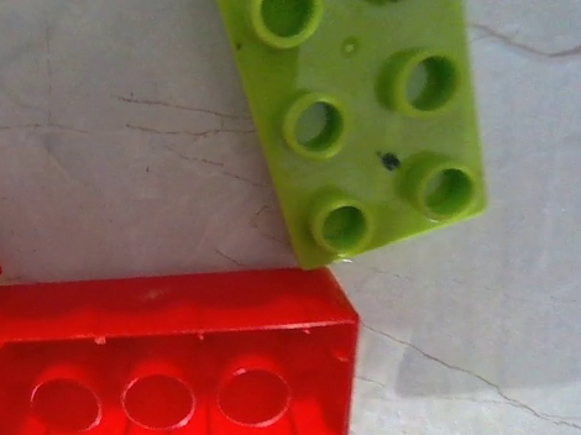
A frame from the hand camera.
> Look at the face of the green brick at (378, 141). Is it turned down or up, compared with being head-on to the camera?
Down.
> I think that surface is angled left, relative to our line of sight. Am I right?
Nope.
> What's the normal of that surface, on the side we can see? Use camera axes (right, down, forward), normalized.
x=0.20, y=0.28, z=-0.94
